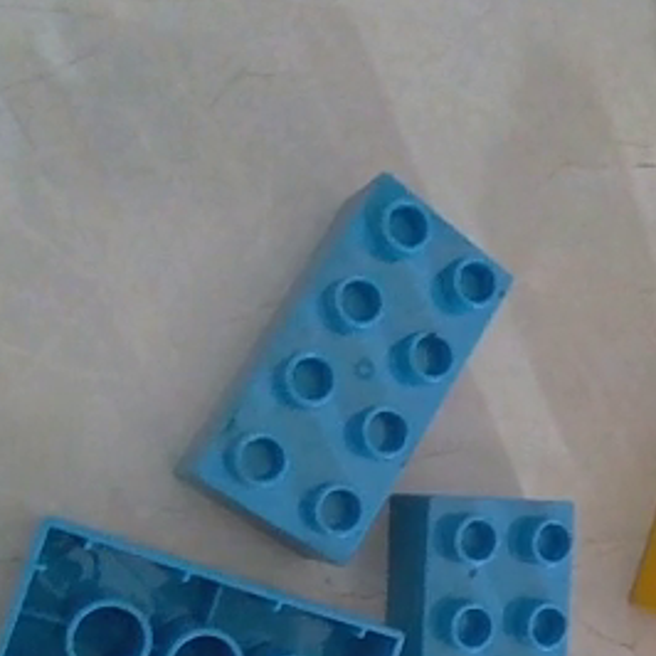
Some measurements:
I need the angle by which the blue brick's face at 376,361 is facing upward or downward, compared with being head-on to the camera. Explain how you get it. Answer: Normal (right, down, forward): x=0.33, y=-0.14, z=-0.93
Result: upward by 7 degrees
